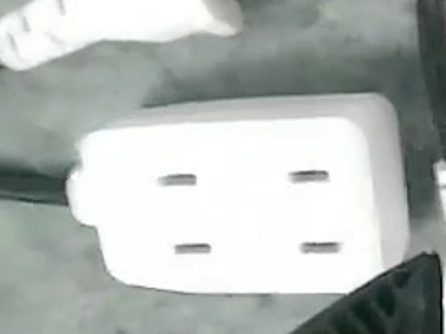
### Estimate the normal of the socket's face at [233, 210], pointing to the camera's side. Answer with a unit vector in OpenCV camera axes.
[-0.28, 0.34, -0.90]

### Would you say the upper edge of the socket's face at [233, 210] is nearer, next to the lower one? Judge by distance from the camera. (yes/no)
yes

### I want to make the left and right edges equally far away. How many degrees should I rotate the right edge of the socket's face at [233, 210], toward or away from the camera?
turn it away from the camera by 17°

